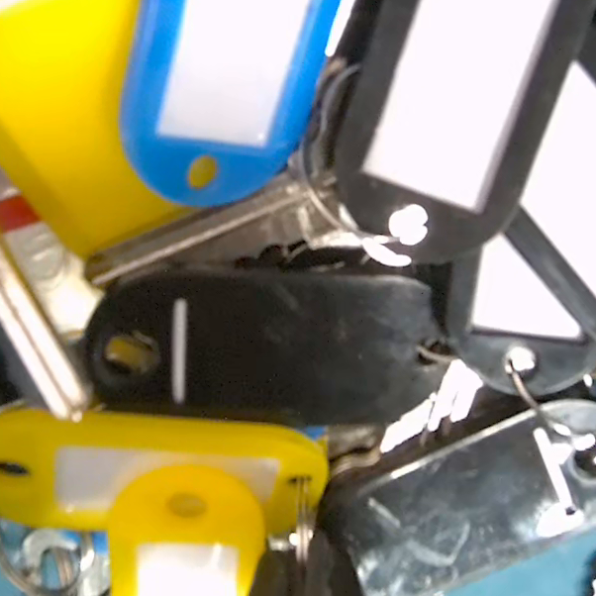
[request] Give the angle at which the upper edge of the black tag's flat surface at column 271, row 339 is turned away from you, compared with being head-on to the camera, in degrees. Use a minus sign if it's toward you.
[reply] -29
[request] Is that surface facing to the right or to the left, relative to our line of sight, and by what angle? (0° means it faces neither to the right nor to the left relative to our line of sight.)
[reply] right by 6°
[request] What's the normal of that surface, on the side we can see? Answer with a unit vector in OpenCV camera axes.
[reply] x=0.13, y=0.44, z=-0.89
